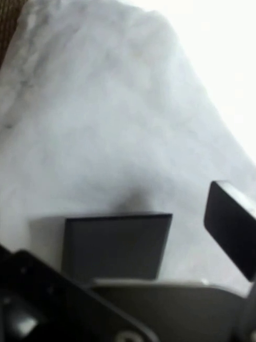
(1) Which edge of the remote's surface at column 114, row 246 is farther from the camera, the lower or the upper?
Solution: Lower
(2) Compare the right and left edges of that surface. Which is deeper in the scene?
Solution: Right
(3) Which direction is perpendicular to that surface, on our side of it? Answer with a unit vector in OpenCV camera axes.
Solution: [0.27, 0.29, -0.92]
